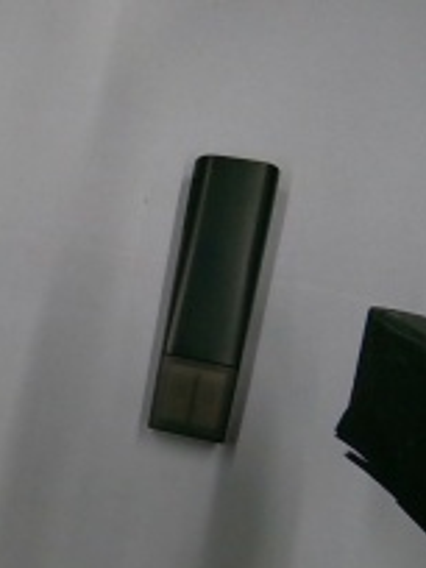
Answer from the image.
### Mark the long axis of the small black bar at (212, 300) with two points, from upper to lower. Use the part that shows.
(242, 159) and (184, 435)

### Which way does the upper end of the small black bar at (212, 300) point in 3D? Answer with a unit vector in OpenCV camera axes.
[0.19, -0.95, 0.26]

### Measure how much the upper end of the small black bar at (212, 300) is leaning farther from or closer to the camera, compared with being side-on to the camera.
14° farther from the camera

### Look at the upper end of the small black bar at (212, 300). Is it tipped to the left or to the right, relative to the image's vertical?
to the right

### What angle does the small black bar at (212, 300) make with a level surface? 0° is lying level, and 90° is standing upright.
1°

